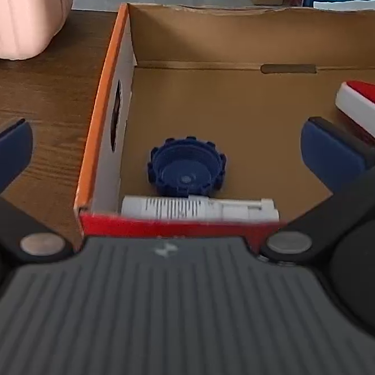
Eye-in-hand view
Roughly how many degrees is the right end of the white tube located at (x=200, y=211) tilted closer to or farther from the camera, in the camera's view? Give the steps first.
Ends: right (x=279, y=209); left (x=120, y=209)
Axis, left to right (right, down, forward): [1.00, 0.02, 0.01]
Result: Farther from the camera by 3 deg.

